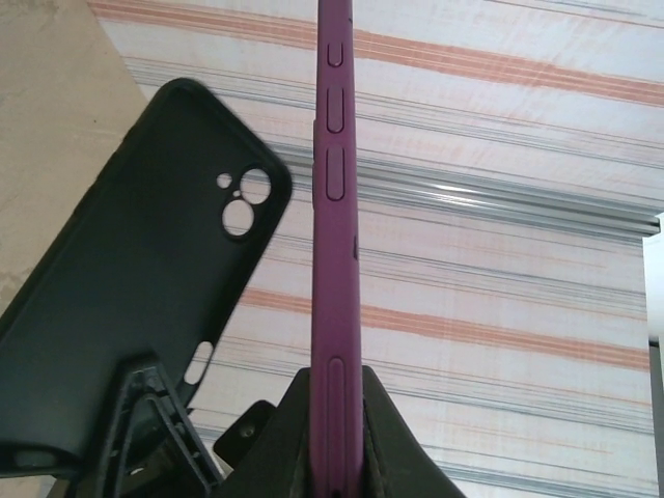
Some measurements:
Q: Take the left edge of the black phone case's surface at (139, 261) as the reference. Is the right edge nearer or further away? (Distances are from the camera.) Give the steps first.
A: Normal (right, down, forward): (0.77, 0.17, -0.62)
Result: Further away
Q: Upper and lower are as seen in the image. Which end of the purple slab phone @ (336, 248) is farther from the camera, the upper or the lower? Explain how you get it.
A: Ends: upper (336, 0); lower (336, 497)
Axis, lower to upper (right, down, forward): (0.00, -0.96, 0.27)
Result: Upper
